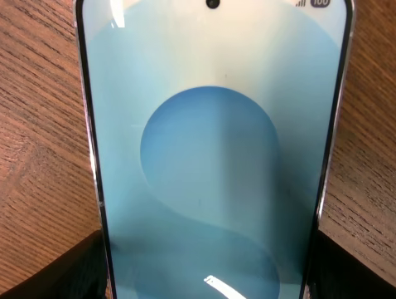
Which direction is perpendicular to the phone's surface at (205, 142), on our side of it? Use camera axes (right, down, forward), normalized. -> x=-0.01, y=0.29, z=-0.96
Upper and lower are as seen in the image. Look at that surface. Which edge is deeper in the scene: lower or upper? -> the lower edge
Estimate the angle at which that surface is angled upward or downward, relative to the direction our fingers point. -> 9 degrees upward
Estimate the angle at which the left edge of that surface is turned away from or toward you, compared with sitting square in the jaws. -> 2 degrees toward me
